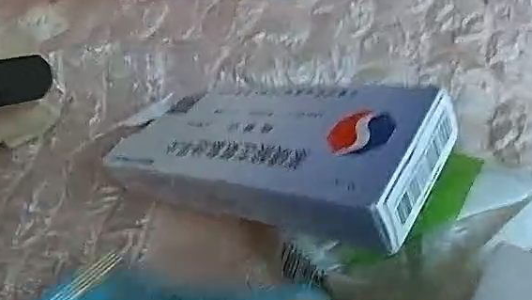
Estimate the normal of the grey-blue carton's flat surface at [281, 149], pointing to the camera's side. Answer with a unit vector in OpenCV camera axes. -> x=-0.43, y=-0.70, z=-0.57
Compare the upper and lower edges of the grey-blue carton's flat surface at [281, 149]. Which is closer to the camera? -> Lower
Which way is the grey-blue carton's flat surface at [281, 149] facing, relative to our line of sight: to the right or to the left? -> Left
